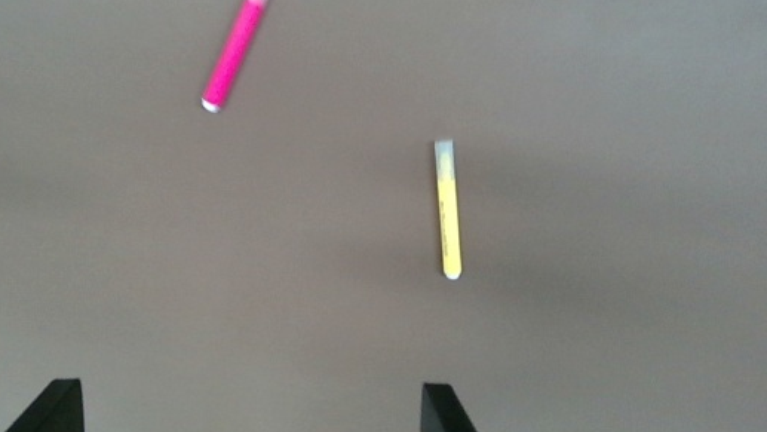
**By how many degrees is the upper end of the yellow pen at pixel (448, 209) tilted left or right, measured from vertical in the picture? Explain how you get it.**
Ends: upper (443, 140); lower (453, 278)
Result: 4 degrees left.

